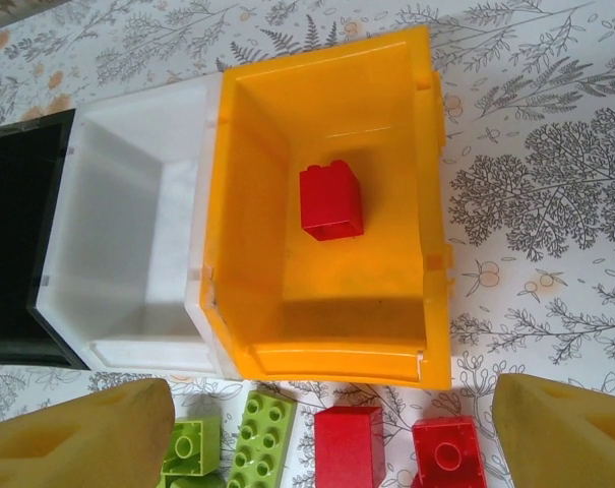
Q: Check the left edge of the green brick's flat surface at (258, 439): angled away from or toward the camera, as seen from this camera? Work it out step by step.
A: Normal (right, down, forward): x=-0.36, y=-0.24, z=-0.90
Result: away
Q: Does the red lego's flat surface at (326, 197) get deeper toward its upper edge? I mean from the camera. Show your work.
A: Normal (right, down, forward): x=-0.34, y=-0.28, z=-0.90
Result: yes
